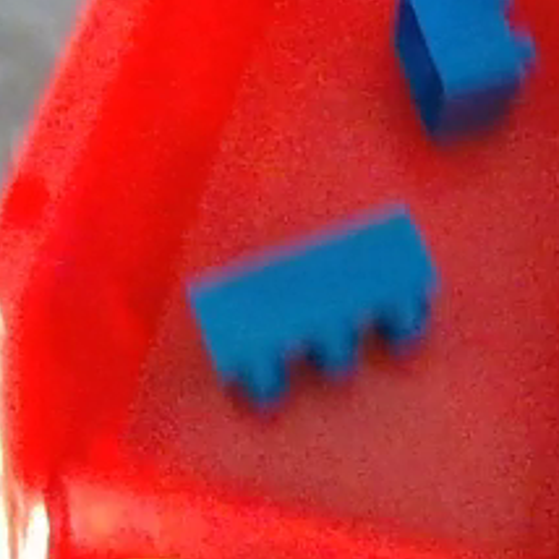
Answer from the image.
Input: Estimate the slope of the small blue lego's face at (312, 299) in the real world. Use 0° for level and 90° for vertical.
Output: 2 degrees
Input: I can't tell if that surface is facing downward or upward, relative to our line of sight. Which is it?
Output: upward
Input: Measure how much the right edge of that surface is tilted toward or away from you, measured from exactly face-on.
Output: toward me by 2 degrees
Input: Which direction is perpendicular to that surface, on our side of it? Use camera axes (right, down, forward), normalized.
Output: (-0.06, -0.27, -0.96)
